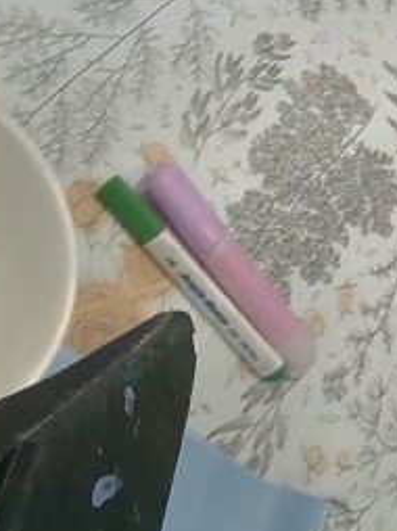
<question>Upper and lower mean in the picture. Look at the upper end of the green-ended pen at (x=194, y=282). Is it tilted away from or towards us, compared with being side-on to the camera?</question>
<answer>towards us</answer>
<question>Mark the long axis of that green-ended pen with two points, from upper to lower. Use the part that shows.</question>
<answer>(x=106, y=181) and (x=279, y=380)</answer>
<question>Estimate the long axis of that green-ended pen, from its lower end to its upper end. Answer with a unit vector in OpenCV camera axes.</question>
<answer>[-0.62, -0.74, -0.27]</answer>
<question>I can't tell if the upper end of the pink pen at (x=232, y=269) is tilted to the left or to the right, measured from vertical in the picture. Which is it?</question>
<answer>to the left</answer>
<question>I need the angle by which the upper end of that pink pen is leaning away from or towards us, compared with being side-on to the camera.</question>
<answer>20 deg towards us</answer>
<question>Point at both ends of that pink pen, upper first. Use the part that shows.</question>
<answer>(x=152, y=169) and (x=311, y=366)</answer>
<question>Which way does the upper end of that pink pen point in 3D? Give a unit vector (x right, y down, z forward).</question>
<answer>[-0.60, -0.74, -0.31]</answer>
